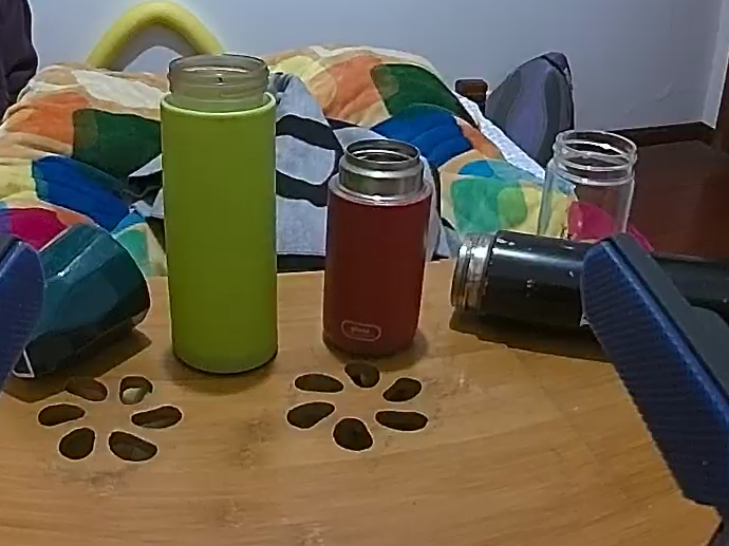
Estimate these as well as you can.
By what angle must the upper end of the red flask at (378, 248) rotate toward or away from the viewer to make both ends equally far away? Turn it 23° away from the viewer.
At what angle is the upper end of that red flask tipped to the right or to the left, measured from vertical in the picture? 4° right.
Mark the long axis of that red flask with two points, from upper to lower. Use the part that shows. (385, 136) and (369, 360)
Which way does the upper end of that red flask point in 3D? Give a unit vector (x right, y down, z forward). x=0.06, y=-0.91, z=-0.41
